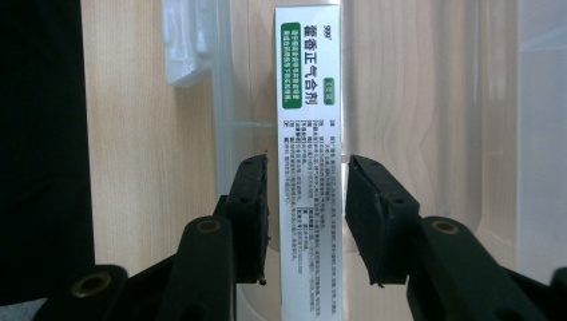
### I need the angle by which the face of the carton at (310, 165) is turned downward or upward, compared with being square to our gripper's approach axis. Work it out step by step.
Normal (right, down, forward): (0.00, 0.05, -1.00)
Fingers: (-0.01, -0.31, 0.95)
Result: 15° up.

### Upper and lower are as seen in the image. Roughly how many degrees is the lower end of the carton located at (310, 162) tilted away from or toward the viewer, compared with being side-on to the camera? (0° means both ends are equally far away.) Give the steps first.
Ends: lower (316, 320); upper (305, 5)
Axis, upper to lower (right, down, forward): (0.04, 1.00, 0.05)
Result: 4° away.

